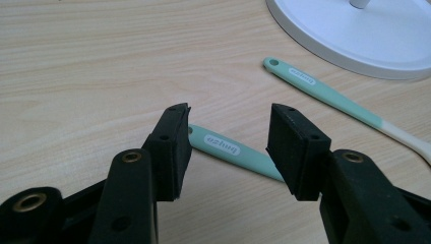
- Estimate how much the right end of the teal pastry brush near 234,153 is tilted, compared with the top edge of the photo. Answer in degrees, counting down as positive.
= 25
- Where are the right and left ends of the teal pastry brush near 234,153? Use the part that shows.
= 286,176 and 185,130
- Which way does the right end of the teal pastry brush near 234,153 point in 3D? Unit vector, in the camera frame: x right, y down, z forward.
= (0.91, 0.41, -0.08)
